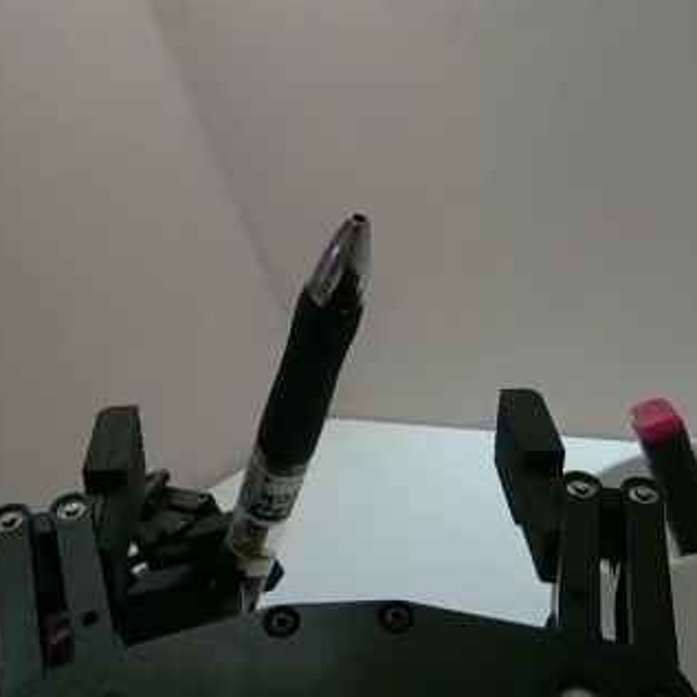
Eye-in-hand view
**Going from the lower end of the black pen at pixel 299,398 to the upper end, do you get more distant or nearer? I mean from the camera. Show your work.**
Ends: upper 359,214; lower 232,602
Axis, lower to upper (right, down, forward): (0.26, -0.72, -0.65)
Result: nearer

